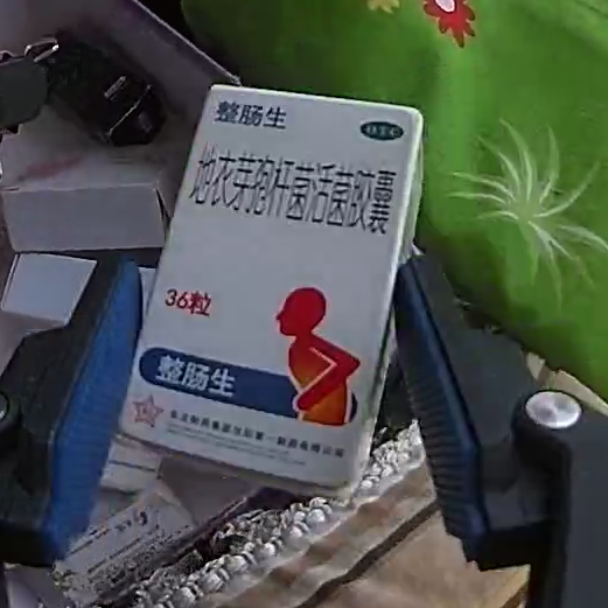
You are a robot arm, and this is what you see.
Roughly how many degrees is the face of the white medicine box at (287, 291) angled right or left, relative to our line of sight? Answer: 10° left.
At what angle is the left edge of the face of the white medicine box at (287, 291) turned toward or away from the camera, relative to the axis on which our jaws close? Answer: 11° away from the camera.
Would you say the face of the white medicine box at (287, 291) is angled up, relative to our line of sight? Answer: Yes.
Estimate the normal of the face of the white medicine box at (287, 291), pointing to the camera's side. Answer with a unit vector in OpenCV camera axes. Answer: (-0.15, -0.21, -0.97)
